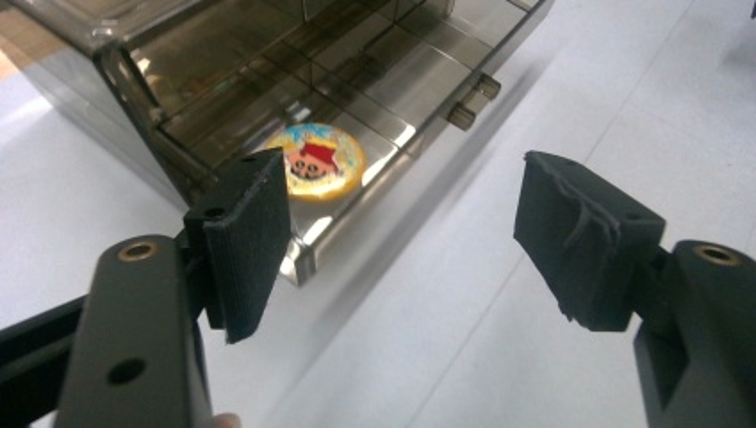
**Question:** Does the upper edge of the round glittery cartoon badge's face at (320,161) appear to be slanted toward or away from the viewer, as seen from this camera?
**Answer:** Away

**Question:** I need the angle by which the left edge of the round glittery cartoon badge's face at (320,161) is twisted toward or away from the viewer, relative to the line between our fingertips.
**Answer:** Toward by 6°

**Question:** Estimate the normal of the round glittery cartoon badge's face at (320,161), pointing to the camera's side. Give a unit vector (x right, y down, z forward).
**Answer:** x=0.11, y=-0.53, z=-0.84

